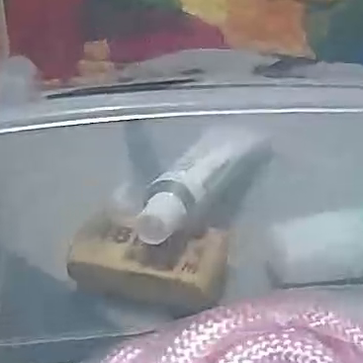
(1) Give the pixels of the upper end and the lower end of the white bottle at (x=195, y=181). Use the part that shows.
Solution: (x=249, y=124) and (x=142, y=240)
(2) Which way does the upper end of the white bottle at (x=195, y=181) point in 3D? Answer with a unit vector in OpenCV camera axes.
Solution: [0.59, -0.67, -0.46]
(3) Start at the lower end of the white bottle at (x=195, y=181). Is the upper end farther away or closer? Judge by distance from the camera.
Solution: Closer.
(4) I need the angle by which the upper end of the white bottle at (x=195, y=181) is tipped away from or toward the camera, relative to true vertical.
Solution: Away from the camera by 2°.
